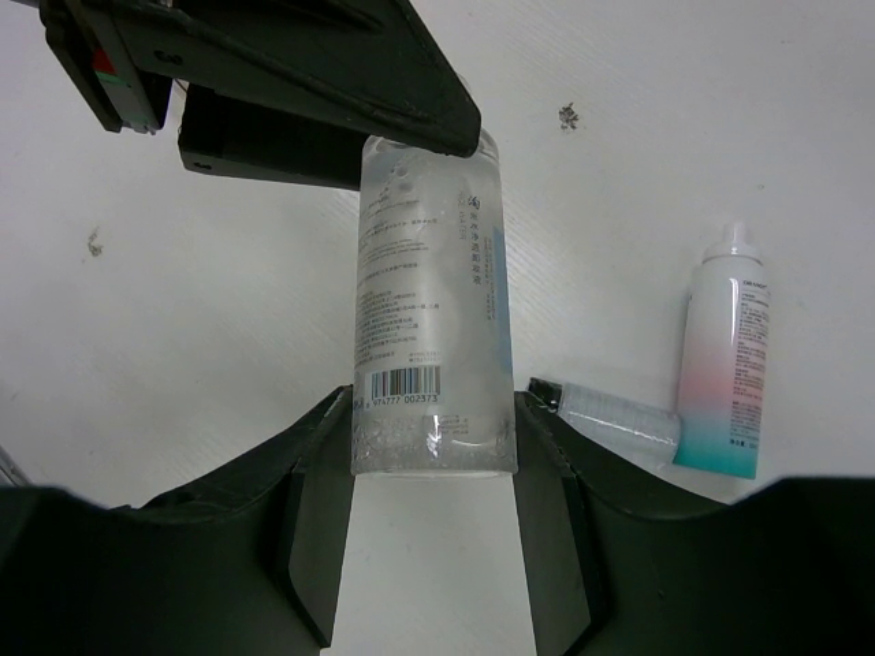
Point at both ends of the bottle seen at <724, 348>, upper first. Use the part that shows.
<733, 223> and <715, 472>
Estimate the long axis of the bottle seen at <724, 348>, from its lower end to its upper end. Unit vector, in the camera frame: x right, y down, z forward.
x=0.19, y=-0.96, z=0.21
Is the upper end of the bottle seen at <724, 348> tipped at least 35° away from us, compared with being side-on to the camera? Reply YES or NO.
NO
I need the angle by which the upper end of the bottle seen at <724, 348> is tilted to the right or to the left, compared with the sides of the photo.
right by 4°
